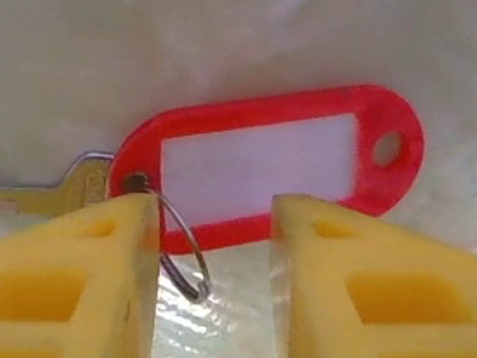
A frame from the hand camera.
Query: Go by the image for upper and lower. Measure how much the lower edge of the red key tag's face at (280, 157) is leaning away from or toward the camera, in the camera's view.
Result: Away by 27 degrees
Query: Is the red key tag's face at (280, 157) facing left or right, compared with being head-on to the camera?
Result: Right
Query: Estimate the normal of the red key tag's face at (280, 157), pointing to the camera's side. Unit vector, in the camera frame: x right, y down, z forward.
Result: (0.23, 0.46, -0.86)
